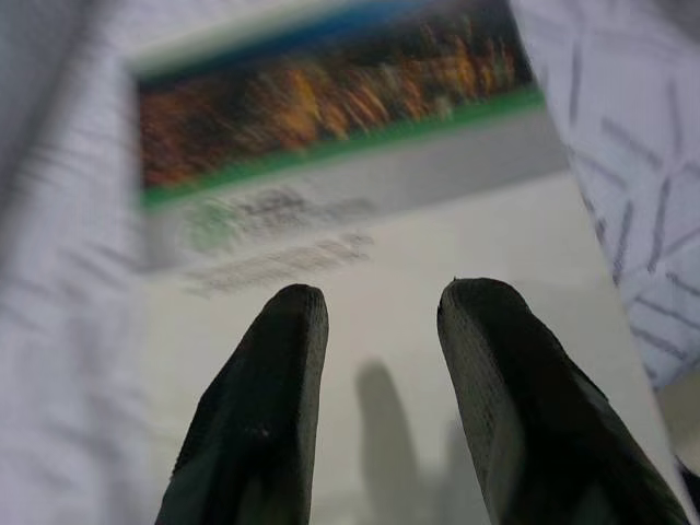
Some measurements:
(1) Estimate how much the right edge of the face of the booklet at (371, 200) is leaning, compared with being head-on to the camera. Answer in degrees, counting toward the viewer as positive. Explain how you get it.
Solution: Normal (right, down, forward): (-0.17, -0.23, -0.96)
Result: 8
